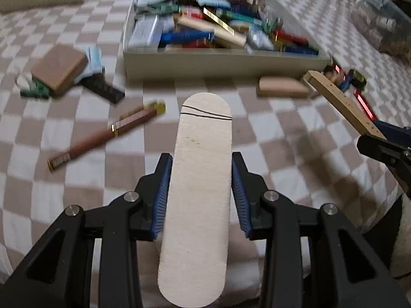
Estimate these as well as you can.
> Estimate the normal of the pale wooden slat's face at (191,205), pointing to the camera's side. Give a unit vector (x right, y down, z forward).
(0.07, -0.43, -0.90)
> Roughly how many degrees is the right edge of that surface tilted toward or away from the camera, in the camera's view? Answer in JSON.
{"direction": "away", "degrees": 1}
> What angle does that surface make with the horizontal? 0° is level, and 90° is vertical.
7°
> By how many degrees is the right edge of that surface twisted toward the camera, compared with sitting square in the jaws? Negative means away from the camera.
-2
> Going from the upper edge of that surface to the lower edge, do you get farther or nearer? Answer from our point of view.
Nearer
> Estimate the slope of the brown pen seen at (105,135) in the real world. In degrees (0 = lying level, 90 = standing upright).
5°
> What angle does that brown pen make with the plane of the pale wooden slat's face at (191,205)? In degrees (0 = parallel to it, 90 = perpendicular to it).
7°
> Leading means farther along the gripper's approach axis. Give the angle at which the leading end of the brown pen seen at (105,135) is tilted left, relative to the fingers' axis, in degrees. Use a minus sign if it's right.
-50
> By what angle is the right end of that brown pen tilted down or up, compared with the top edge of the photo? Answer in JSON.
{"direction": "up", "degrees": 28}
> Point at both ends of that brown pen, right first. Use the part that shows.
(165,104) and (47,167)
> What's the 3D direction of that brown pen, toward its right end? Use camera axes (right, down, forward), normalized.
(0.71, -0.53, 0.45)
